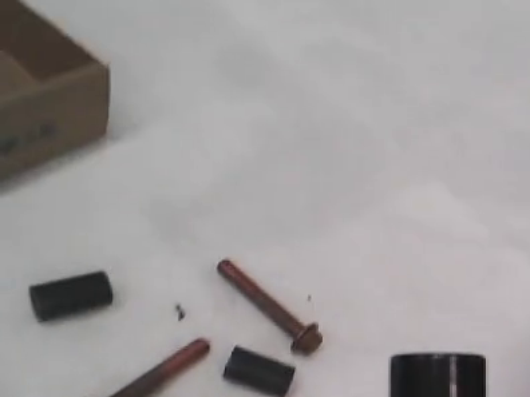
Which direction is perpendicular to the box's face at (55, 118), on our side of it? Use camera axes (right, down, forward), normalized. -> [0.71, 0.60, -0.37]
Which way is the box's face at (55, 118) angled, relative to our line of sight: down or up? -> Down.
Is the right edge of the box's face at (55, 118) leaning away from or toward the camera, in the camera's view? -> Away.
